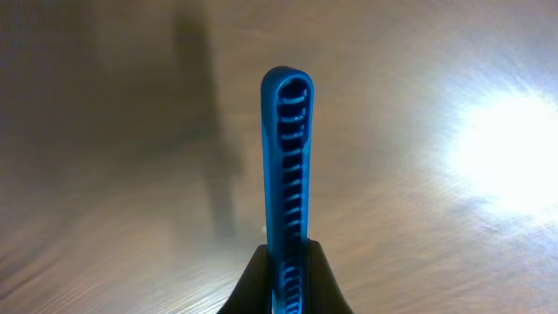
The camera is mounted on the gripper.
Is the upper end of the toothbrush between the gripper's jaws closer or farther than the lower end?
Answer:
Closer
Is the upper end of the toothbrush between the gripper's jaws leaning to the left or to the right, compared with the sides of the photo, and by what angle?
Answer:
To the left by 1 degree
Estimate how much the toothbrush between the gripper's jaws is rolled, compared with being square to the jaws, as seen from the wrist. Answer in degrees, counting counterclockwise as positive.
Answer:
2
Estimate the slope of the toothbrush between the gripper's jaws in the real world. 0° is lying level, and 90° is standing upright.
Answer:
0 degrees
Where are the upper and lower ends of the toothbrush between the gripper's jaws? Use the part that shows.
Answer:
column 284, row 66 and column 290, row 313
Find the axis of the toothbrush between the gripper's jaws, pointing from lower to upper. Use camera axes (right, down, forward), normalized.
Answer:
x=-0.03, y=-0.92, z=-0.38
